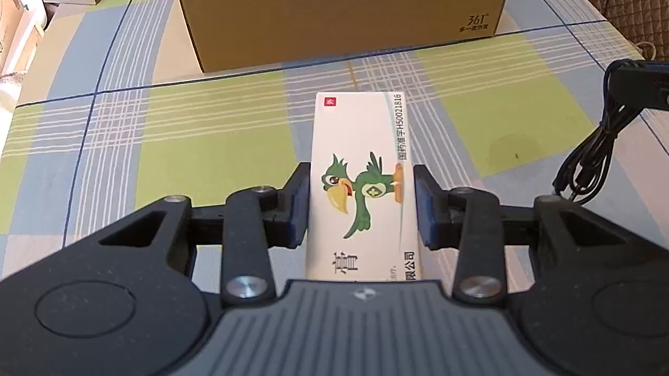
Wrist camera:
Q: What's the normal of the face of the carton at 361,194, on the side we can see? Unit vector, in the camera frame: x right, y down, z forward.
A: x=-0.05, y=-0.41, z=-0.91
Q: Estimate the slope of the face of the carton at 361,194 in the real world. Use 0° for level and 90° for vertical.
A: 5 degrees.
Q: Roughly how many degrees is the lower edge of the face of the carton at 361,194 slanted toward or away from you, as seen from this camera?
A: Toward by 23 degrees.
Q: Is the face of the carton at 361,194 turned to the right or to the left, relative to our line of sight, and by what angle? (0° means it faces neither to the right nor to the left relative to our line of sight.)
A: 0 degrees.
